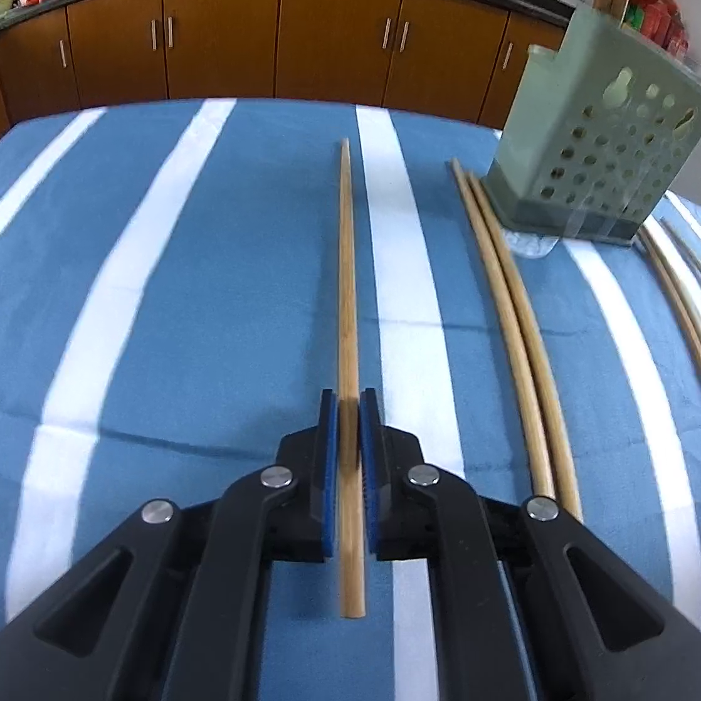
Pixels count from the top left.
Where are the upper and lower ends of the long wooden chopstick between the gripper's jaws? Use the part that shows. column 344, row 139 and column 353, row 618
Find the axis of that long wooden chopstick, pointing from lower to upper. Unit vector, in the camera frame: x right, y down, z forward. x=-0.02, y=-0.83, z=0.56
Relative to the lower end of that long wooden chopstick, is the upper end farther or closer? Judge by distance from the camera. farther
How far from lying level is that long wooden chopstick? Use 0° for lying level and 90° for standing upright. 2 degrees
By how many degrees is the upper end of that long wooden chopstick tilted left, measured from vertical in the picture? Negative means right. 1
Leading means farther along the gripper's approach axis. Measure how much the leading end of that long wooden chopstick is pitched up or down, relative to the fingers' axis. up by 35 degrees
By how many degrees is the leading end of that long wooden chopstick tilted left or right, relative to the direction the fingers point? left by 1 degree
